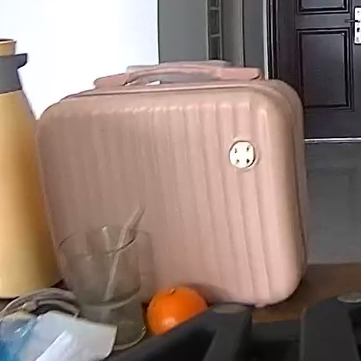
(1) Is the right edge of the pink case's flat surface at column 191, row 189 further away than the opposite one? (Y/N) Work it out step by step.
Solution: Normal (right, down, forward): (-0.30, 0.28, -0.91)
Result: N
